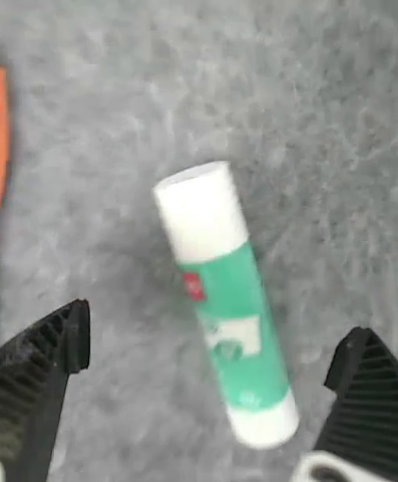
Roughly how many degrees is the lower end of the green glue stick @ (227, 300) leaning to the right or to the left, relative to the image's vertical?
16 deg to the right
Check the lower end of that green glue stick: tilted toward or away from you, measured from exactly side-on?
Away from me
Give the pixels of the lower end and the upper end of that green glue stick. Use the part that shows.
(271, 447) and (188, 168)
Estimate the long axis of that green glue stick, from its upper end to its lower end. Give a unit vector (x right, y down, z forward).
(0.28, 0.94, 0.22)
